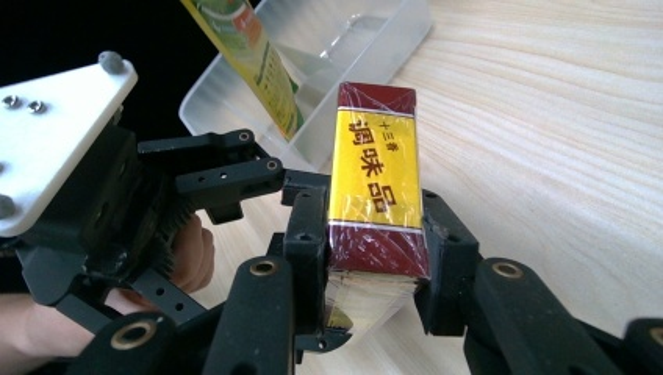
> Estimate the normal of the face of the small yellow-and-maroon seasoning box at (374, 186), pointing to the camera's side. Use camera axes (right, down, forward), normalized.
(0.03, -0.48, -0.88)
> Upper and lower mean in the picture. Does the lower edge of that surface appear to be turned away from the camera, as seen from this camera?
No.
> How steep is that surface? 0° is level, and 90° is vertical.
37°.
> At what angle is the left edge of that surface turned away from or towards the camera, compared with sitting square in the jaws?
1° towards.
